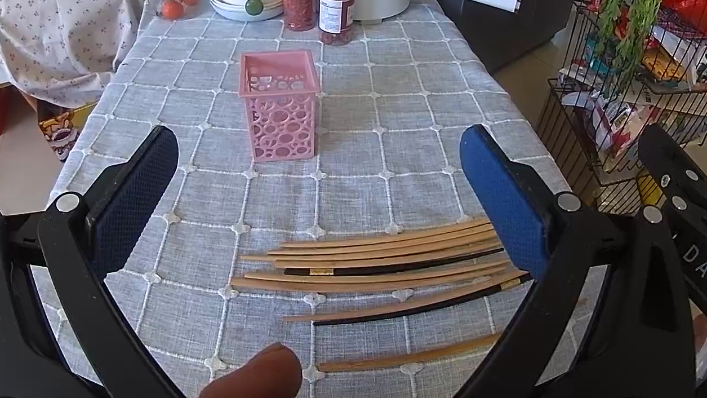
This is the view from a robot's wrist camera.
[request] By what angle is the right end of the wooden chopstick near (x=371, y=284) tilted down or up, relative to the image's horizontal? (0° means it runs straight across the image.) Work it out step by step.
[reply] Ends: right (x=510, y=264); left (x=231, y=277)
Result: Up by 3 degrees
